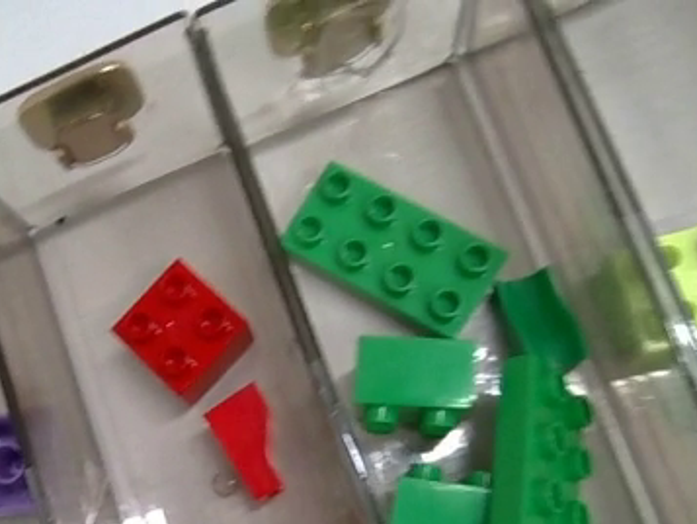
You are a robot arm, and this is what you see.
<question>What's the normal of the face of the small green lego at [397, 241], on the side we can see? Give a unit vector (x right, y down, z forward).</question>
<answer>[-0.02, -0.35, -0.94]</answer>
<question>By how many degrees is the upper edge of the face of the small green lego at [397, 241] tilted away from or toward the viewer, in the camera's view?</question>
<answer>away from the viewer by 22°</answer>
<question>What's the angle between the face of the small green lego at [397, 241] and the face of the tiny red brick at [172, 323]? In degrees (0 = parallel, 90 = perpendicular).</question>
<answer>4°</answer>
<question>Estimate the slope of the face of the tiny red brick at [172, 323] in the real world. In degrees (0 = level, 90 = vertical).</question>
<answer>4°</answer>
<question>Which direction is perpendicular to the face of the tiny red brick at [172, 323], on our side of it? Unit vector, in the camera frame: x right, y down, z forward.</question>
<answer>[0.01, -0.30, -0.95]</answer>
